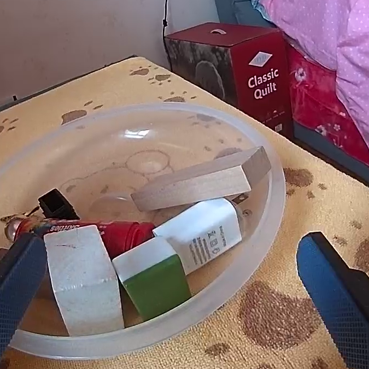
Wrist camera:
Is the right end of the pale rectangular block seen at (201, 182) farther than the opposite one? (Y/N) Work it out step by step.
Ends: right (270, 162); left (132, 201)
Axis, left to right (right, down, forward): x=0.75, y=-0.21, z=-0.63
Result: N
